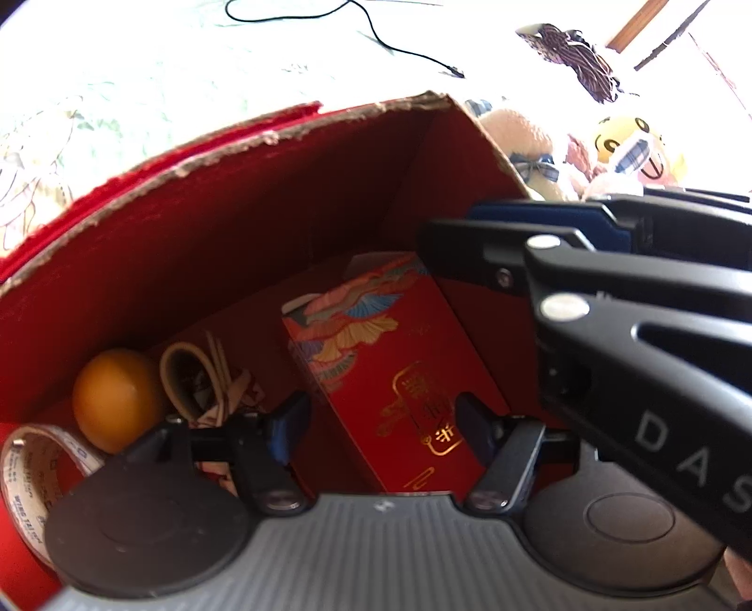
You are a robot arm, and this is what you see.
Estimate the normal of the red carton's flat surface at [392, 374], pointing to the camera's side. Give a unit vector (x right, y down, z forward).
x=0.23, y=-0.31, z=-0.92
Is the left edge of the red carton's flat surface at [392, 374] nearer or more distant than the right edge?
Nearer.
